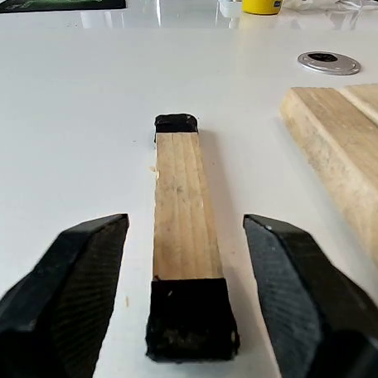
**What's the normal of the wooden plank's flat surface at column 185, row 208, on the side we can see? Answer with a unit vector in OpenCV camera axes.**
[-0.02, -0.68, -0.73]

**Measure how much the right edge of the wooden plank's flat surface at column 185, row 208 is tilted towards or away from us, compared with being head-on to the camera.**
2 degrees towards

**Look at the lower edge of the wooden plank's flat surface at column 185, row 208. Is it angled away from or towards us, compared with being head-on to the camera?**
towards

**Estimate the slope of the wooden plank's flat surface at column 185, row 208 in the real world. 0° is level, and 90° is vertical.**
4 degrees

